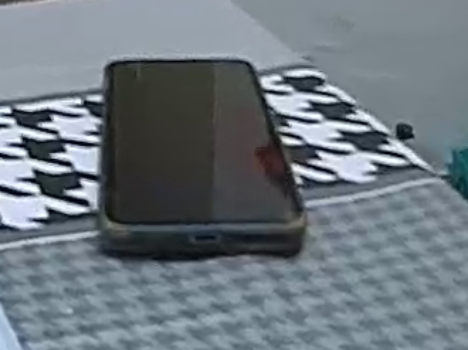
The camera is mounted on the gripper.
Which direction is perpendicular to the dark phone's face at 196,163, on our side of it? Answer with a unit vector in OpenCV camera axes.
(0.05, -0.87, -0.49)
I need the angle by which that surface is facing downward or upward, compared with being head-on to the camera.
61° up.
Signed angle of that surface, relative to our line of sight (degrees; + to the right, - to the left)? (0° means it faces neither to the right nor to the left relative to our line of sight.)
3
